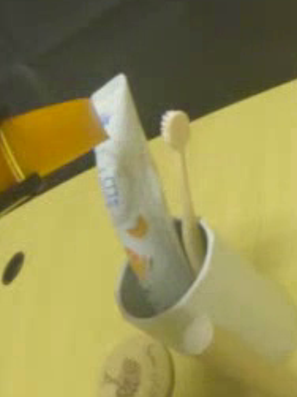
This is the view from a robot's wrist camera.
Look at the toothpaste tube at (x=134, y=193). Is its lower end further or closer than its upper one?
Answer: Further.
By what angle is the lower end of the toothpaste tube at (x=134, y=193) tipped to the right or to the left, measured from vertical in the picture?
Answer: To the right by 16 deg.
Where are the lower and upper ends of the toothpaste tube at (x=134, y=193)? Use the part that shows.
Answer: (x=173, y=305) and (x=110, y=77)
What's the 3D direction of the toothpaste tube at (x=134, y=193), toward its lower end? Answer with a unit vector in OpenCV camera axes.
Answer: x=0.27, y=0.95, z=0.16
